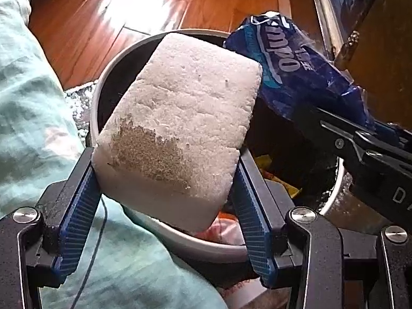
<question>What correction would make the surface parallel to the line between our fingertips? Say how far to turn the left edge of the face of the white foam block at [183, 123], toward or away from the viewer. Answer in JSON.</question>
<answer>{"turn": "away", "degrees": 9}</answer>
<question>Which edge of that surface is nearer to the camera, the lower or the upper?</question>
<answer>the lower edge</answer>
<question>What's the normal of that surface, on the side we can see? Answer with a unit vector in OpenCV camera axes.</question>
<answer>[0.26, -0.54, -0.80]</answer>
